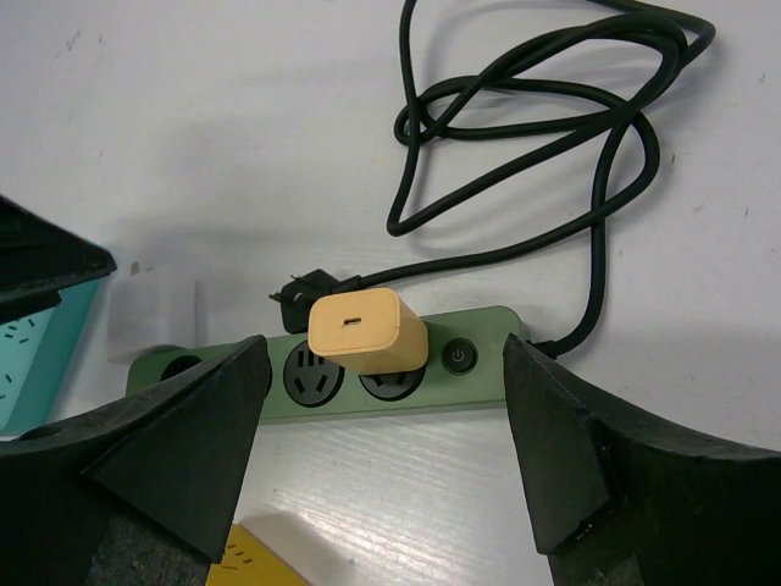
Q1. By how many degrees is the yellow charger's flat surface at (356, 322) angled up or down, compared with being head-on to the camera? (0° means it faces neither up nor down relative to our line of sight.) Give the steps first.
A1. Normal (right, down, forward): [-0.36, -0.32, -0.88]
Result: Up by 17 degrees

